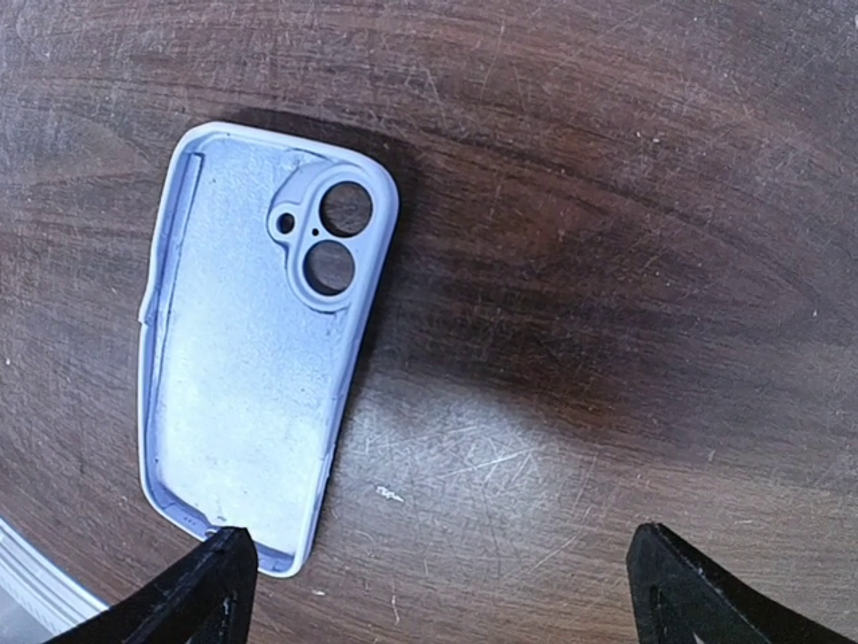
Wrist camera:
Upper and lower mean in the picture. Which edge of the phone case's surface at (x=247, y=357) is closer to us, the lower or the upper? The upper edge.
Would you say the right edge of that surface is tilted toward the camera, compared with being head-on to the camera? Yes.
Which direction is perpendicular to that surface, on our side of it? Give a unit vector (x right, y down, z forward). (-0.18, 0.19, -0.96)
